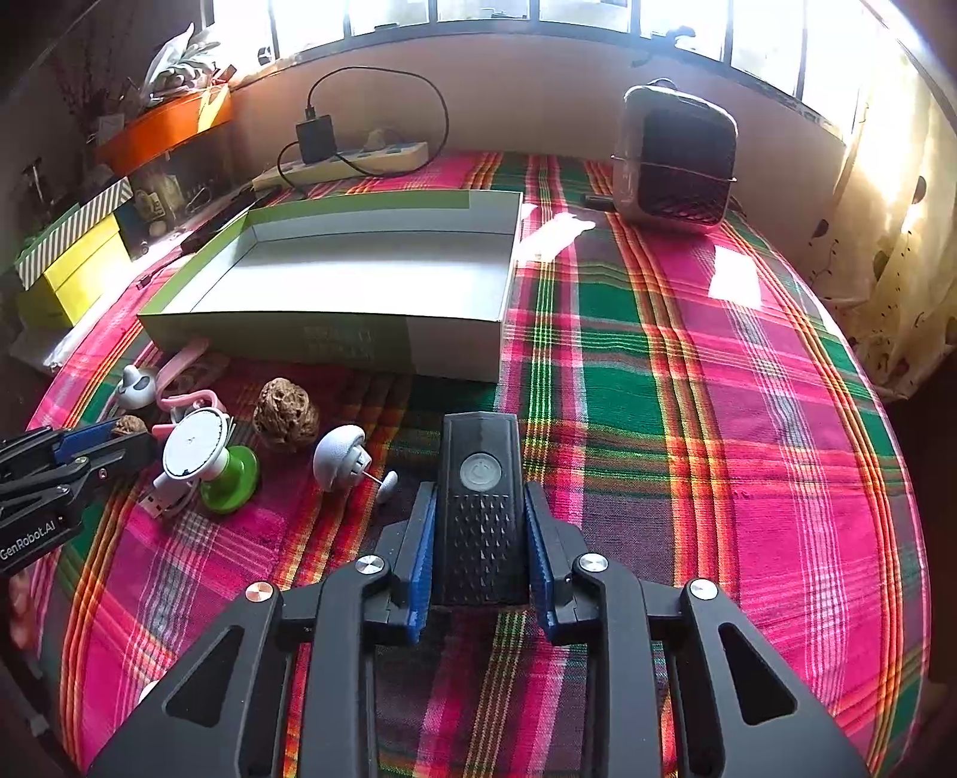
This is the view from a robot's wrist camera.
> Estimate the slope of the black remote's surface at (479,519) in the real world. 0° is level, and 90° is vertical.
5 deg
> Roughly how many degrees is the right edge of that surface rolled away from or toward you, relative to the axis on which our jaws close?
toward by 1 deg
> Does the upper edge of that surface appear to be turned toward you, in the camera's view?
no
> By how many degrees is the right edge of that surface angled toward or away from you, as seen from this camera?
0 deg
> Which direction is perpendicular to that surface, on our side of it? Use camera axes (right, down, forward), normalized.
x=-0.01, y=-0.59, z=-0.81
